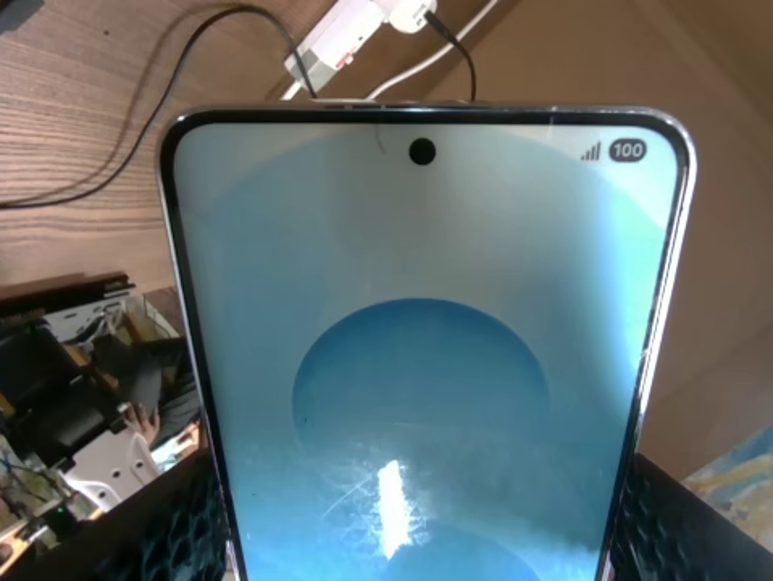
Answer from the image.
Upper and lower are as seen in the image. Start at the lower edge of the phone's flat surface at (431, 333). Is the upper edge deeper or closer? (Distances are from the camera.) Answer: Closer
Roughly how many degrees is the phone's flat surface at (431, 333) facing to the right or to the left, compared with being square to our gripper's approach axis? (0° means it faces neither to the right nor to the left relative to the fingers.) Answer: Left by 2°
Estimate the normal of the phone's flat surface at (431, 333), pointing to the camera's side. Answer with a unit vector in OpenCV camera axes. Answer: (-0.09, 0.37, -0.92)
